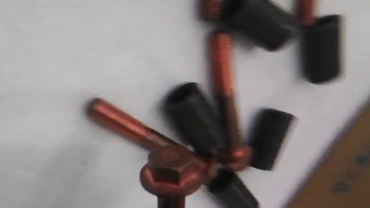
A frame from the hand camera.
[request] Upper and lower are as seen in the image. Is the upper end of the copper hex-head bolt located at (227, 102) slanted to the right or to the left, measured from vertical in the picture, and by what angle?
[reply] 9° to the left
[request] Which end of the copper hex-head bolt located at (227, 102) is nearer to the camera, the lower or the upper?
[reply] the upper end
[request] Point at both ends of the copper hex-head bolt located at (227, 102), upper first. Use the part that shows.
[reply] (216, 31) and (238, 170)
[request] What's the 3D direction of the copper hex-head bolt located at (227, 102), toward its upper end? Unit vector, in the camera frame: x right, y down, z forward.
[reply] x=-0.21, y=-0.92, z=-0.33
